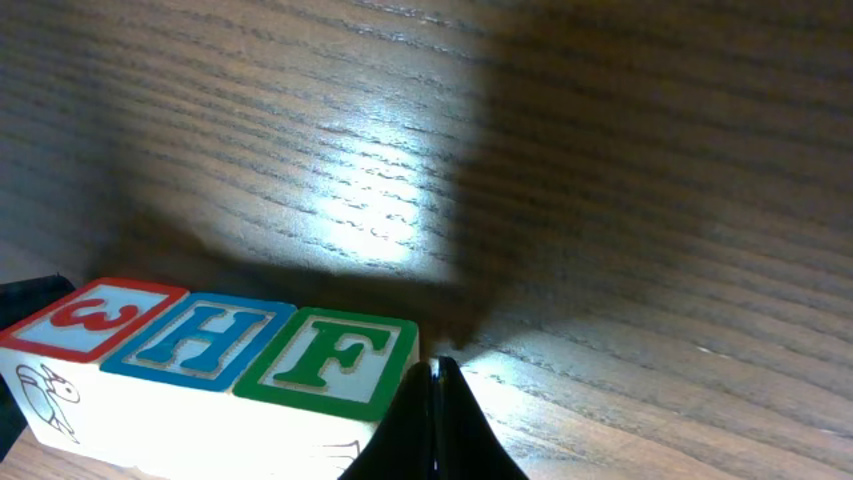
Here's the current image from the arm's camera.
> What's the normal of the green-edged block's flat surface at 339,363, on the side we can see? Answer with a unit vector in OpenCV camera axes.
x=0.01, y=-0.85, z=-0.52
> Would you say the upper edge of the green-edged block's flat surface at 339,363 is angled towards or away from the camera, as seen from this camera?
away
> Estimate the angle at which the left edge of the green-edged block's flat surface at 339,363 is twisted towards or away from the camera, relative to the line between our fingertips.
0 degrees
